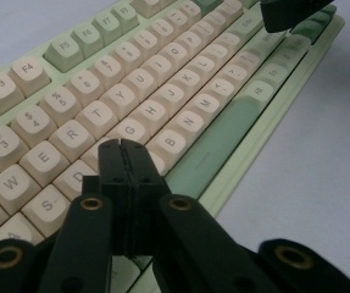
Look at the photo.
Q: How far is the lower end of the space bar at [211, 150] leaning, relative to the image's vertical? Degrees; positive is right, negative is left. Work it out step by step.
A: Ends: lower [176, 194]; upper [249, 101]
Result: -38
